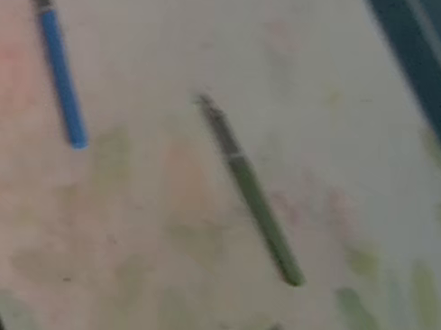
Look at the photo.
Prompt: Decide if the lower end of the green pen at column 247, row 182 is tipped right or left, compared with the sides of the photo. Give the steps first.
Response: Ends: lower column 297, row 285; upper column 202, row 92
Result: right

